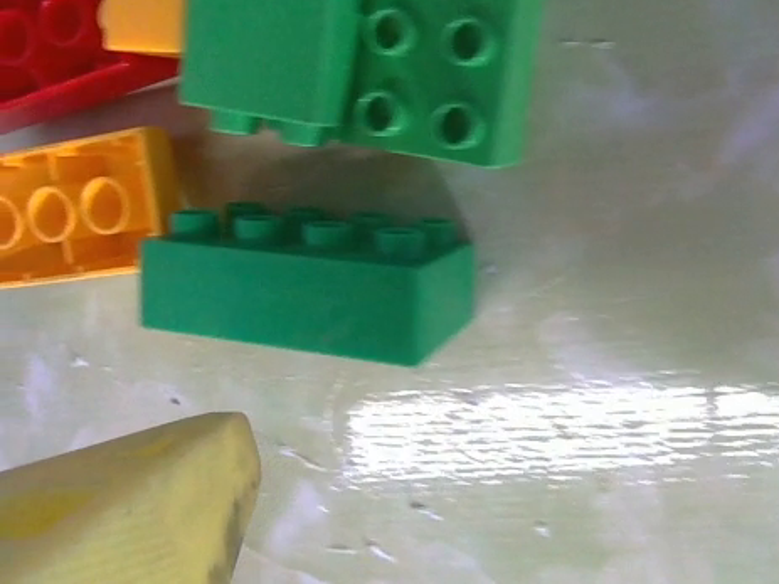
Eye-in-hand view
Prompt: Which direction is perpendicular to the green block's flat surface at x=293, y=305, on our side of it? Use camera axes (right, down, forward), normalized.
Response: [-0.43, 0.22, -0.88]

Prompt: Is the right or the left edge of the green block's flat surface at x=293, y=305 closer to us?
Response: the right edge

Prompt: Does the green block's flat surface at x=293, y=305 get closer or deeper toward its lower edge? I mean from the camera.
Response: deeper

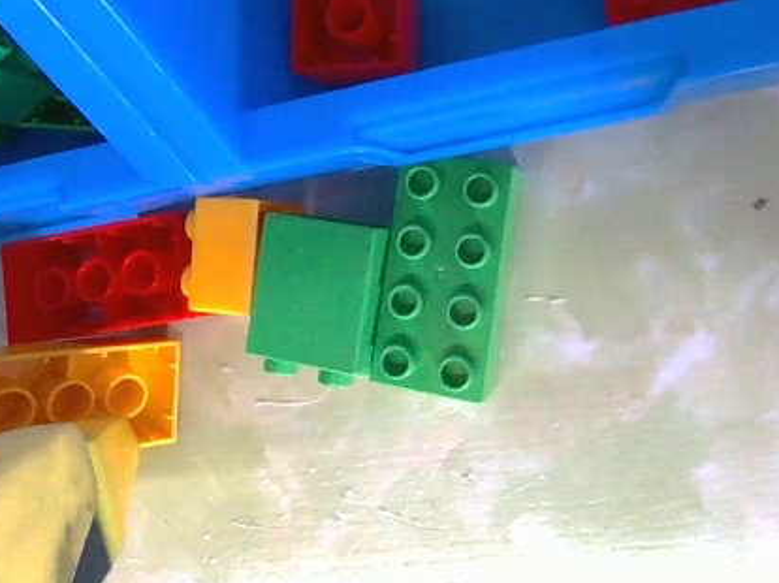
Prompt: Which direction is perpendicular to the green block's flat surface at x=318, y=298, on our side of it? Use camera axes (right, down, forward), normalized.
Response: [-0.29, 0.09, -0.95]

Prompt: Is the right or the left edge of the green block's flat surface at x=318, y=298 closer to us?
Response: the right edge

